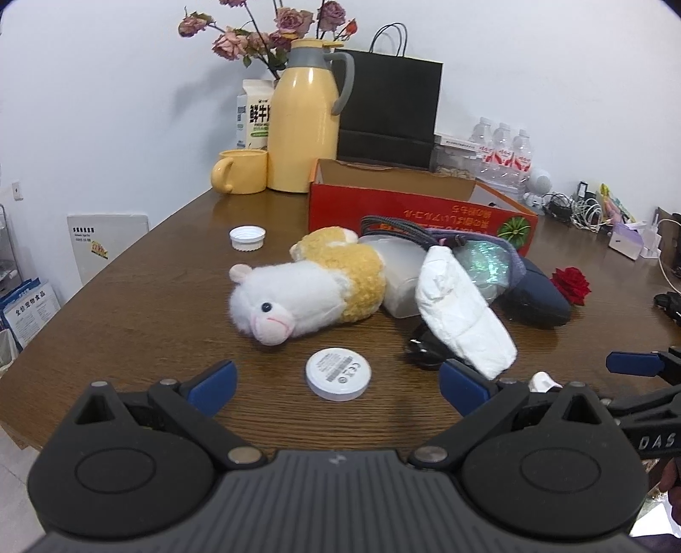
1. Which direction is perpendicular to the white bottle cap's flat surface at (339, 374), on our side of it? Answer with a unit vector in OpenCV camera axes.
x=0.07, y=-0.83, z=-0.55
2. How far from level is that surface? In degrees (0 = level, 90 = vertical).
5 degrees
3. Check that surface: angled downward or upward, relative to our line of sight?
up
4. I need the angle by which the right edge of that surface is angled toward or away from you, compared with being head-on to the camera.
5 degrees away
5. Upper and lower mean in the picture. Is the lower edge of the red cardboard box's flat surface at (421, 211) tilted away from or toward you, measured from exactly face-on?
away
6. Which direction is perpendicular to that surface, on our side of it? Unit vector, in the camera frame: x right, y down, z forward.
x=0.04, y=0.53, z=-0.85
